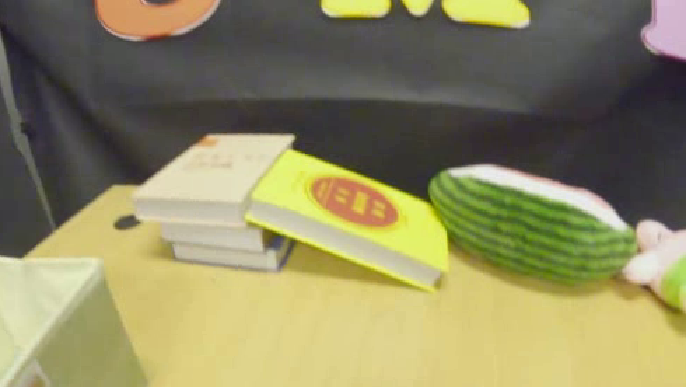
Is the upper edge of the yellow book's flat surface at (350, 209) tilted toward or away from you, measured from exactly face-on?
away from me
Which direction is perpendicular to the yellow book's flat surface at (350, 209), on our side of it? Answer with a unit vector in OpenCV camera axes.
x=0.33, y=-0.83, z=-0.45
